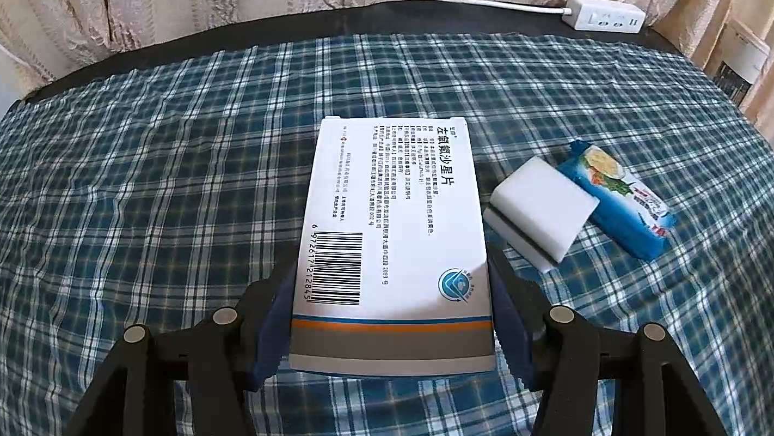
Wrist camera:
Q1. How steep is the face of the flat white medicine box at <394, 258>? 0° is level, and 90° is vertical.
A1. 8 degrees

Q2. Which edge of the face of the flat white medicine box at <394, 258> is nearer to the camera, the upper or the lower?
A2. Lower

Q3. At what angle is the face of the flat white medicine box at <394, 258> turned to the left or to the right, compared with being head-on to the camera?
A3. 1 degree left

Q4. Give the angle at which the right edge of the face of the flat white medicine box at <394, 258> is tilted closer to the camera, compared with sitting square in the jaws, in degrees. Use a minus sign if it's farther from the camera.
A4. 1

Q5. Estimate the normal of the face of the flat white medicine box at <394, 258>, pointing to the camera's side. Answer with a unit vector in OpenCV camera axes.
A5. x=-0.04, y=-0.42, z=-0.90

